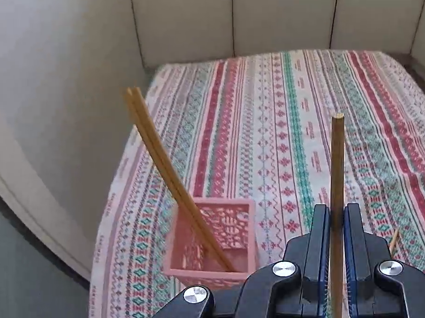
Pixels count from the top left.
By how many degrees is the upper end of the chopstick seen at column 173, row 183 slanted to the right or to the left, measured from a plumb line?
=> to the left by 7 deg
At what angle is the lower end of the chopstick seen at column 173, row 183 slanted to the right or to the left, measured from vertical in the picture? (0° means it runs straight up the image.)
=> to the right by 29 deg
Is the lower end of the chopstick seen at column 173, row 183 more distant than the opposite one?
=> yes
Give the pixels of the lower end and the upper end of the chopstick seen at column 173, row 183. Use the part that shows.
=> column 231, row 272 and column 129, row 87
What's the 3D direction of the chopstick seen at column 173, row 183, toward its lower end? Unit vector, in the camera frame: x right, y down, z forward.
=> [0.45, 0.87, 0.20]
